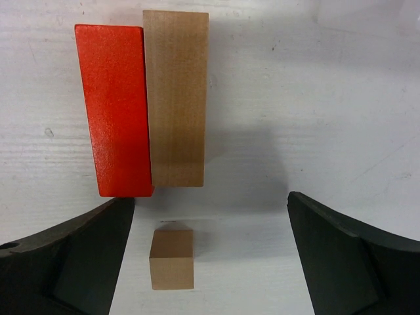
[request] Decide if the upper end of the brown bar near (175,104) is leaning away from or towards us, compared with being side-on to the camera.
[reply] Towards
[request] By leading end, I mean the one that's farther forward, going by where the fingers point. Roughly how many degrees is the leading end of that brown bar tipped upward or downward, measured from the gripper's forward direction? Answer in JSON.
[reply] {"direction": "up", "degrees": 63}
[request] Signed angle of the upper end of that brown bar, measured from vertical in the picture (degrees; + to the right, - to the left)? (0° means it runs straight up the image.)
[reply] -2
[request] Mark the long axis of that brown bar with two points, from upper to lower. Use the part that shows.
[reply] (172,11) and (178,187)
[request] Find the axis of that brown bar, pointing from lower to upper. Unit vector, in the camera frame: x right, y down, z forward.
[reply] x=0.01, y=-0.93, z=-0.37
